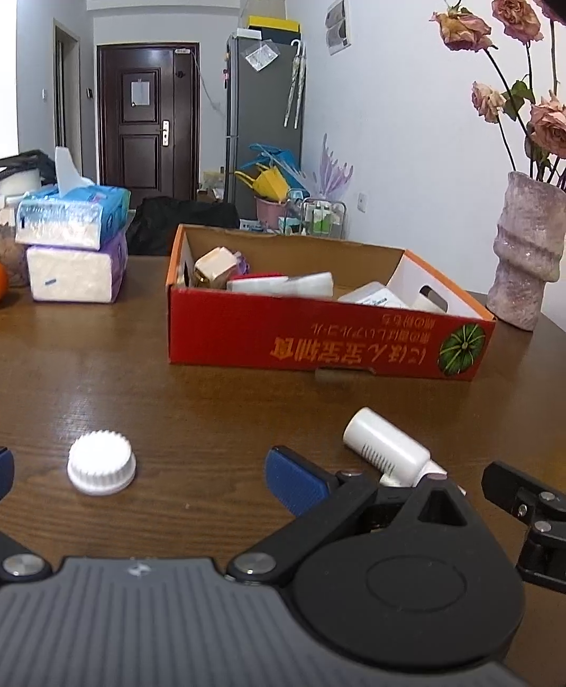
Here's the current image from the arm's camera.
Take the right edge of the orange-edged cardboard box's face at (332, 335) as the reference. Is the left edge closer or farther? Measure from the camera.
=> closer
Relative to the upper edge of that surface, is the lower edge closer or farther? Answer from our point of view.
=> farther
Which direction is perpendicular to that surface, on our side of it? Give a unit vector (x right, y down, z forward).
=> x=0.17, y=0.54, z=-0.82
